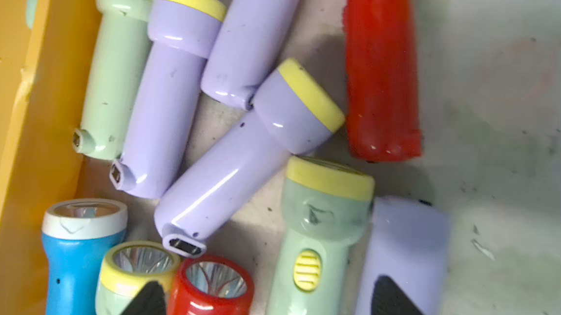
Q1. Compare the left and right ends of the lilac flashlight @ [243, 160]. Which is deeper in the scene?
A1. the left end

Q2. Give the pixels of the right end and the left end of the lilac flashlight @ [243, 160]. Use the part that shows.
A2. [320, 86] and [160, 240]

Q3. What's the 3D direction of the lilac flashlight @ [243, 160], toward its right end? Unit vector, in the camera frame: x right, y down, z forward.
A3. [0.73, -0.63, -0.26]

